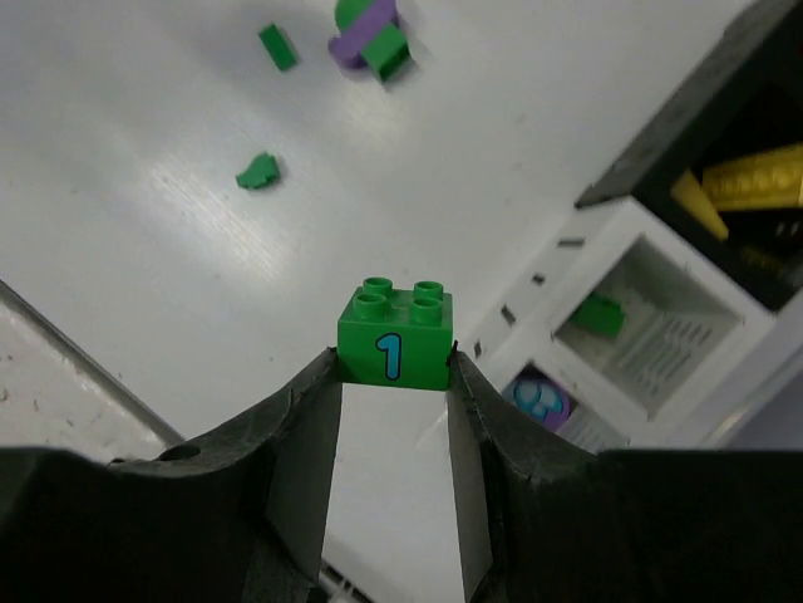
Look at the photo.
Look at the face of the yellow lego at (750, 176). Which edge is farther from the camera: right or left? left
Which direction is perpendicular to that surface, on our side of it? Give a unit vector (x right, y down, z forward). x=-1.00, y=0.07, z=-0.05
